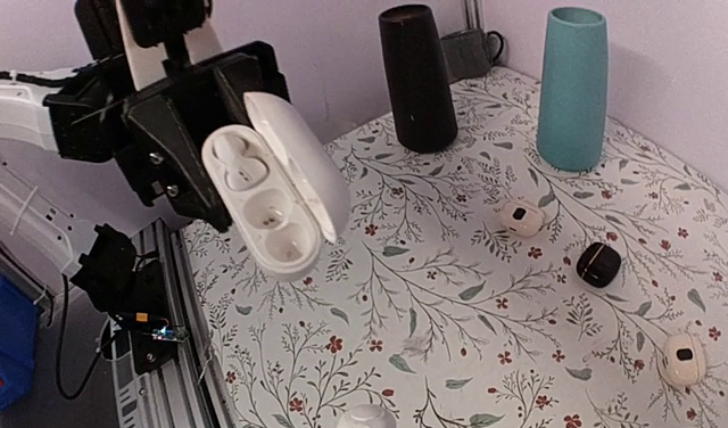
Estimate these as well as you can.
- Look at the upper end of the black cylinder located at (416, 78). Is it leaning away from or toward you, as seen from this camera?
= Toward.
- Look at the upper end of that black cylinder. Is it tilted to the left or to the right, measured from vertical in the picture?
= Left.
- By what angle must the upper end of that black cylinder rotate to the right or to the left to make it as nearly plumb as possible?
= Turn it left by 2°.
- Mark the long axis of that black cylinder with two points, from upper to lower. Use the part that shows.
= (404, 5) and (427, 152)
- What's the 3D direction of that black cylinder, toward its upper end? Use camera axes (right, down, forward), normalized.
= [-0.20, -0.72, -0.66]
